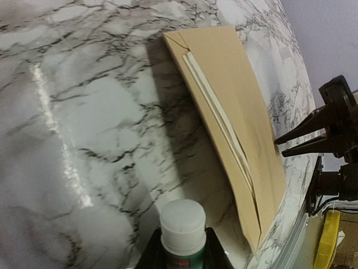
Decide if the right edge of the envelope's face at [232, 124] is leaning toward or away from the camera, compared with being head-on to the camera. away
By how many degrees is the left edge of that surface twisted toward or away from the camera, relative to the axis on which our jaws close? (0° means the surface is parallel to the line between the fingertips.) 42° toward
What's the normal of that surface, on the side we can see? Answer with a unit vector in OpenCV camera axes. [0.64, -0.10, -0.76]
